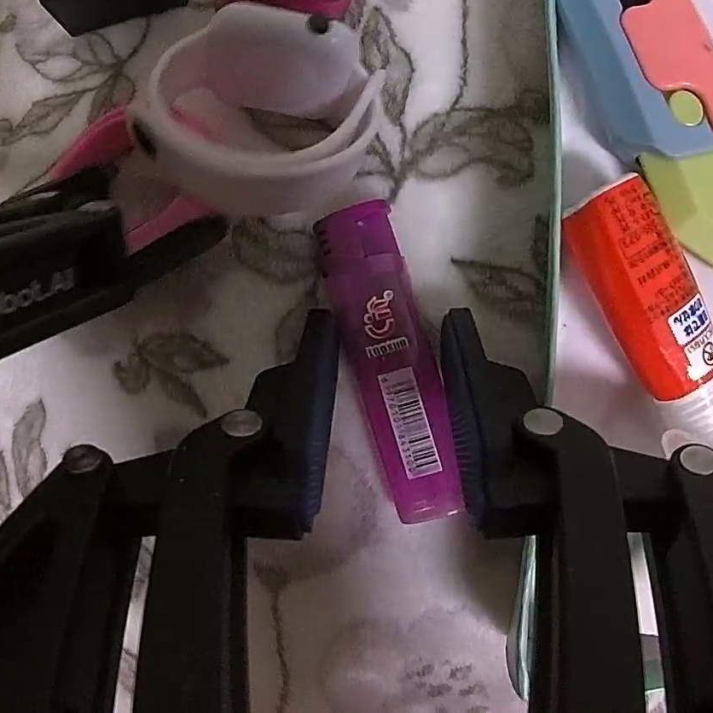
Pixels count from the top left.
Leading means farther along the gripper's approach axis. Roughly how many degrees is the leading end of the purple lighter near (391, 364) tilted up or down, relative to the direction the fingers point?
56° up
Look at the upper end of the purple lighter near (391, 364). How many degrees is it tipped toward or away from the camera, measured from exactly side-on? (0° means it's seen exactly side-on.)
0°
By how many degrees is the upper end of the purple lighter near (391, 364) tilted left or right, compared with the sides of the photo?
18° left
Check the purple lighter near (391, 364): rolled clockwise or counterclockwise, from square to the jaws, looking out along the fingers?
counterclockwise
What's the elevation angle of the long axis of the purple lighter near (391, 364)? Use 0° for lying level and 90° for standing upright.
0°
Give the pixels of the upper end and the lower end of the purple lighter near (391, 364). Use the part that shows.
(343, 207) and (442, 519)
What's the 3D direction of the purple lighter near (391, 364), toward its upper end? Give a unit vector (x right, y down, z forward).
(-0.29, -0.96, 0.03)
